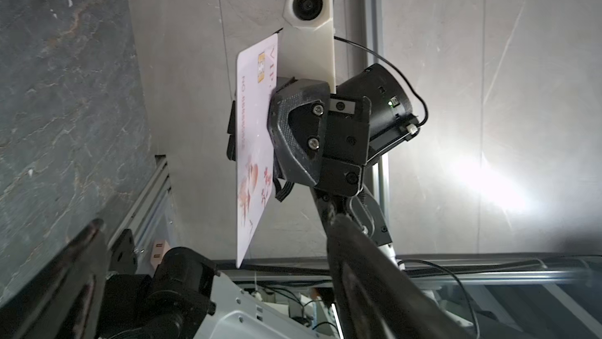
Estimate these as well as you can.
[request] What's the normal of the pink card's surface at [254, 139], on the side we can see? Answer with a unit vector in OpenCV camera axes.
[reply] (0.98, 0.16, -0.13)
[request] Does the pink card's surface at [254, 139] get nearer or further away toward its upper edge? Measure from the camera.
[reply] Nearer.
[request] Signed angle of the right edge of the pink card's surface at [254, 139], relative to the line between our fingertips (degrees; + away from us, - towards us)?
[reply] 64
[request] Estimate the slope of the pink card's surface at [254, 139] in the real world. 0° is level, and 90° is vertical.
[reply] 20 degrees.
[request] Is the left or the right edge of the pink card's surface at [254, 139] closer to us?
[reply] Left.
